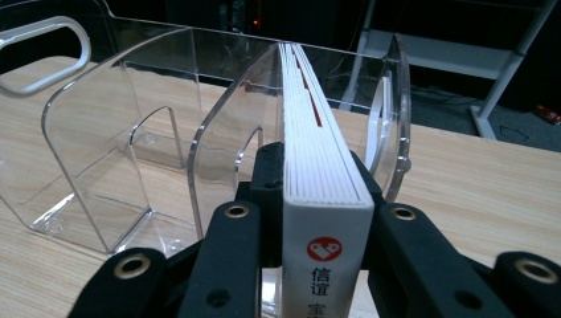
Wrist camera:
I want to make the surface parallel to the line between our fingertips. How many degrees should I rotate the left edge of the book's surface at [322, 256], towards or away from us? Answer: 0°
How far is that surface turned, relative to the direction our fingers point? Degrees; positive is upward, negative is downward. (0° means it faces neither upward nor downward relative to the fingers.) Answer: -11
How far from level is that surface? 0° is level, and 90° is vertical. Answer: 78°
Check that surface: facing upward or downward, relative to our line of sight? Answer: down
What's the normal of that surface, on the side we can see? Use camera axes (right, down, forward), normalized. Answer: [0.01, 0.48, -0.88]
